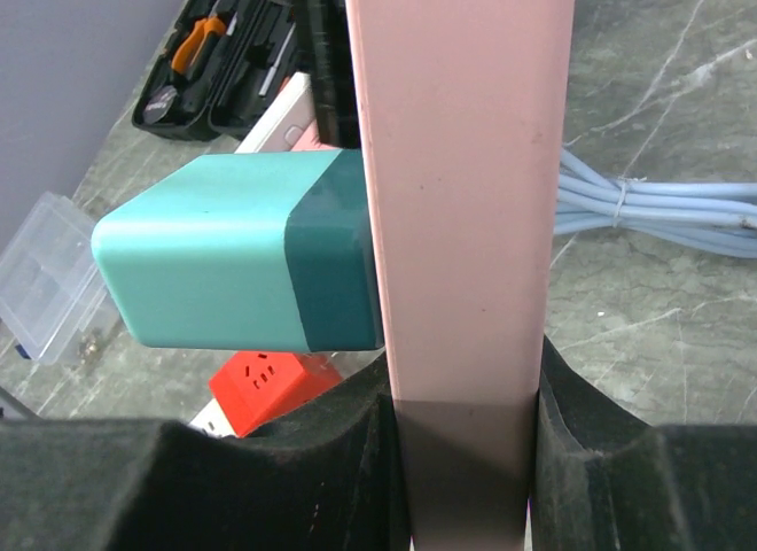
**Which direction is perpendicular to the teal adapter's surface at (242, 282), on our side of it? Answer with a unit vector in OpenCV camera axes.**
[-0.20, 0.49, -0.85]

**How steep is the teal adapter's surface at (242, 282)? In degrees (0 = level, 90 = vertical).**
54°.

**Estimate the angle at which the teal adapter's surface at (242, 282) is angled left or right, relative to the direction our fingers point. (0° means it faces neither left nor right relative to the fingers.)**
0°.

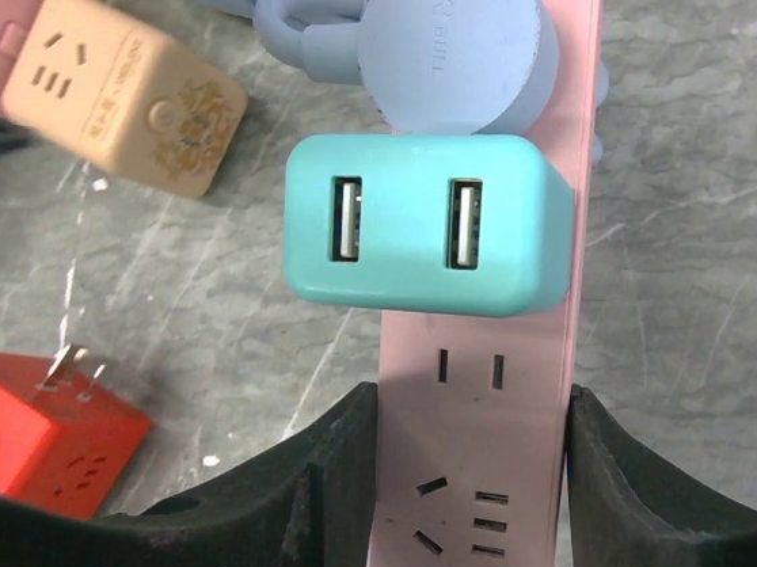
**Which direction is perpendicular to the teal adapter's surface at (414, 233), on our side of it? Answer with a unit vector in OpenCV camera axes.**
[-0.36, -0.02, -0.93]

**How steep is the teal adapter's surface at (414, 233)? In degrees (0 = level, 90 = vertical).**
4°.

